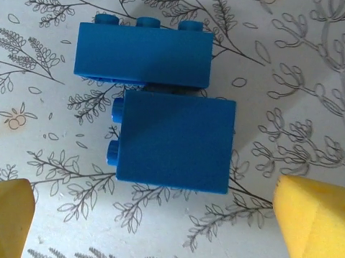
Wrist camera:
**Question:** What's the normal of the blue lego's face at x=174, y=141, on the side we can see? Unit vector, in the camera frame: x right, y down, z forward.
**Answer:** [0.00, 0.09, -1.00]

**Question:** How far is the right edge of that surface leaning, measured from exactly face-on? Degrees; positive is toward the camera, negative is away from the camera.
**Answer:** -1

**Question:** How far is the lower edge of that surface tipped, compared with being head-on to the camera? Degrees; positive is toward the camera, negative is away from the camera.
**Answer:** -7

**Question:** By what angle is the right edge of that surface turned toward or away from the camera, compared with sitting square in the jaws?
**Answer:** 4° toward

